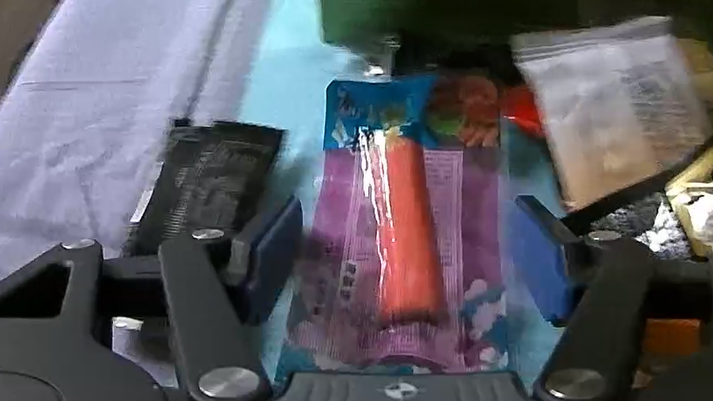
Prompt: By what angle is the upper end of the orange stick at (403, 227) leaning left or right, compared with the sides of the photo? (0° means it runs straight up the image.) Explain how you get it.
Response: Ends: upper (390, 129); lower (416, 324)
Result: left by 7°

